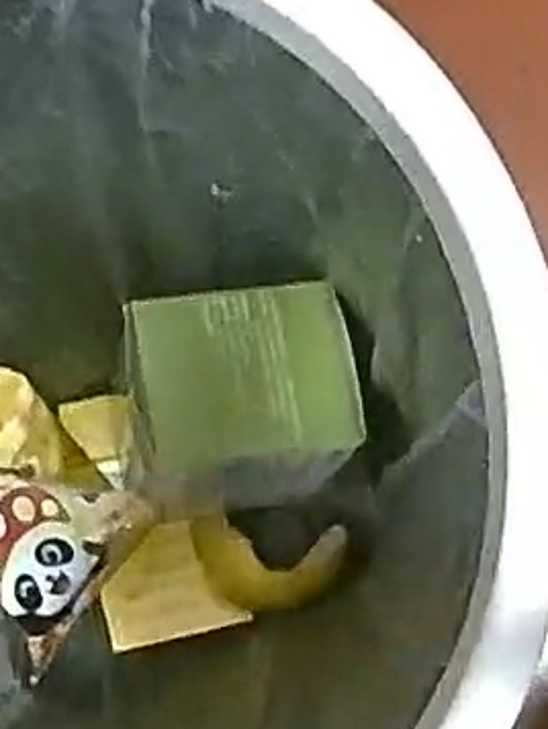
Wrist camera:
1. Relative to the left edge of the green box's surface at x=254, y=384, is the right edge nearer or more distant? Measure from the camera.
more distant
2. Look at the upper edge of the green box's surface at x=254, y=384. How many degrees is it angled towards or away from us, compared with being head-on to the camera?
11° away
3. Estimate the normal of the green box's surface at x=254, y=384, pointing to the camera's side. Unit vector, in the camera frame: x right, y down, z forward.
[0.20, -0.20, -0.96]
